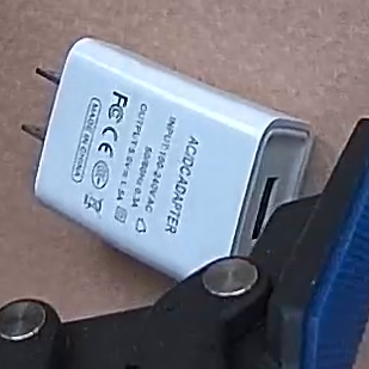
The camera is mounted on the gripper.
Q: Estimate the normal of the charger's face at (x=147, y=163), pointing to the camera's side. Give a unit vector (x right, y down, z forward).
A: [-0.53, 0.05, -0.84]
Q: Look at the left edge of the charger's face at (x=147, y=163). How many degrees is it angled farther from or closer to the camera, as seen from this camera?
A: 35 deg farther from the camera
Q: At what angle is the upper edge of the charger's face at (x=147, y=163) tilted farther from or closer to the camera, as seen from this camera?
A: 2 deg closer to the camera
